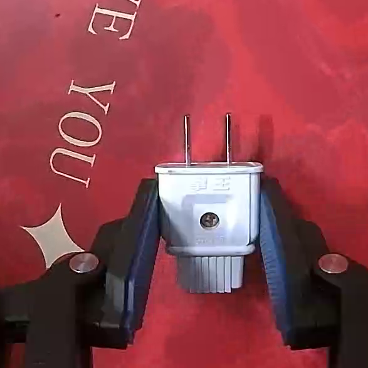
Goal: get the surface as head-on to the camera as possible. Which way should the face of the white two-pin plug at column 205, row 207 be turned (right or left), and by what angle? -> turn it right by 4 deg
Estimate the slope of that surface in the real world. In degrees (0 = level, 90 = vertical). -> 2 deg
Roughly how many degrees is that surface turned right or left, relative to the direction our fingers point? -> left by 3 deg
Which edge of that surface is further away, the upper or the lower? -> the lower edge
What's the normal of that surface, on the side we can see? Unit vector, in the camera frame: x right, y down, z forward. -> (-0.12, 0.10, -0.99)
